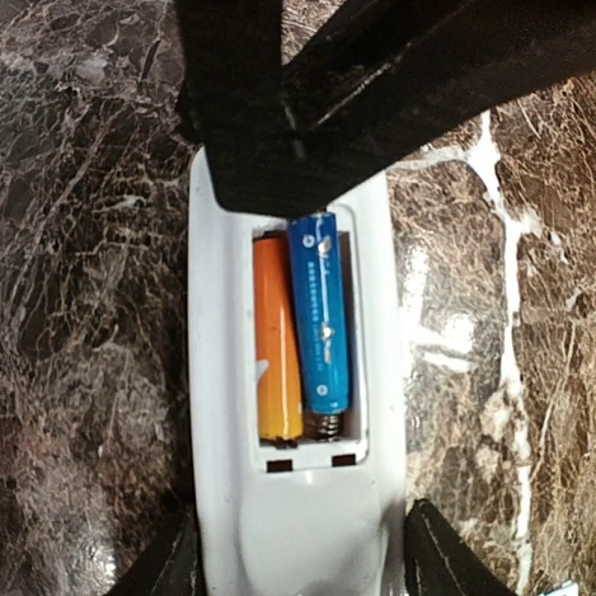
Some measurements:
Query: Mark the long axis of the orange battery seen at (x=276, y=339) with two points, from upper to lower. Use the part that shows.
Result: (x=271, y=237) and (x=282, y=440)
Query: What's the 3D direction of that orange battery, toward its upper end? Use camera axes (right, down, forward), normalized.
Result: (-0.06, -0.99, 0.16)
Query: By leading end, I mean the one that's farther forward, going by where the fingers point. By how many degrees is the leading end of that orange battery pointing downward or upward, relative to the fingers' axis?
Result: up by 56 degrees
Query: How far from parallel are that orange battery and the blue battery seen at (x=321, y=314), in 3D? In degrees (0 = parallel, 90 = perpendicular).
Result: 7 degrees
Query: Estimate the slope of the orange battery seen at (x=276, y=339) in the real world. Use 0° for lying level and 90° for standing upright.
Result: 2 degrees
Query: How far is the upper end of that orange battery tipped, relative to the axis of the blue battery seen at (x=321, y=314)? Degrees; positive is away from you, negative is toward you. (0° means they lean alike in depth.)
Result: 7
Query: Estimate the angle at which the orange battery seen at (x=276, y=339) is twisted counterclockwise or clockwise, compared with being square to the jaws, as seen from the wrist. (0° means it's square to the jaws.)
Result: CCW by 3 degrees
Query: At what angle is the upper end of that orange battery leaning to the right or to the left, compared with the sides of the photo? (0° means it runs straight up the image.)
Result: left by 3 degrees
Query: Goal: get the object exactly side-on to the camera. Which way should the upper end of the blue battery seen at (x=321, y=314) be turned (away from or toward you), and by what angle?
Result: 0 degrees
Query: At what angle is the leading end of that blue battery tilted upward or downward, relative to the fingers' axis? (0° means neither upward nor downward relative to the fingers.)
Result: up by 64 degrees
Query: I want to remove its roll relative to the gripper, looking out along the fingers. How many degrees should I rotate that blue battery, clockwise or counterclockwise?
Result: turn it CW by 2 degrees
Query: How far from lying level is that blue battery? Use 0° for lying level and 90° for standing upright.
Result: 9 degrees
